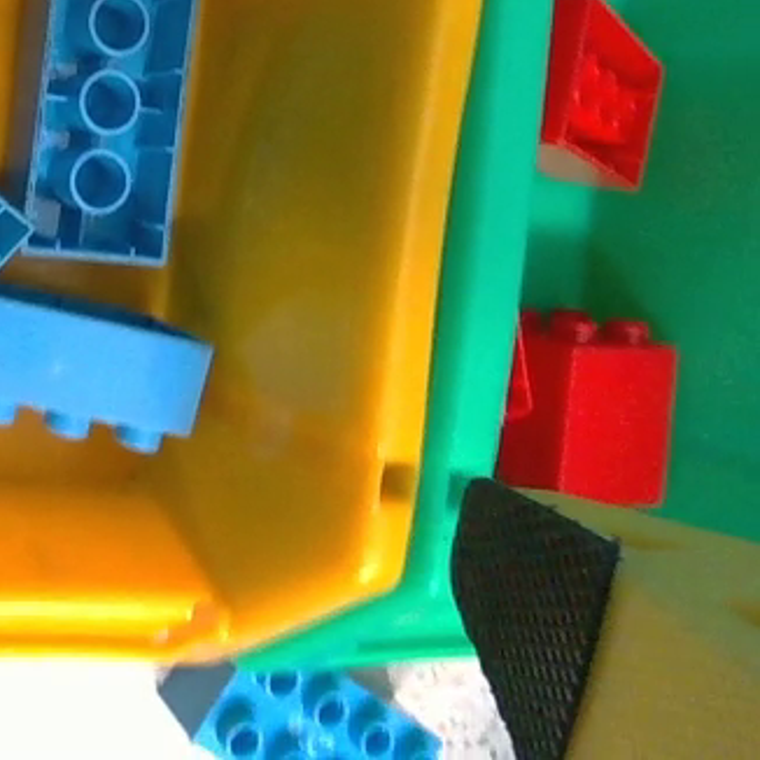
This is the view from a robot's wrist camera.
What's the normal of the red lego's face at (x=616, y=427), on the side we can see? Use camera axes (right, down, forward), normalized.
[0.59, 0.22, -0.77]
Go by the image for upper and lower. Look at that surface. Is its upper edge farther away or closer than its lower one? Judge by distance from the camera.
closer
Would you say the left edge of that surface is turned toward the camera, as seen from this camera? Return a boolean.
true
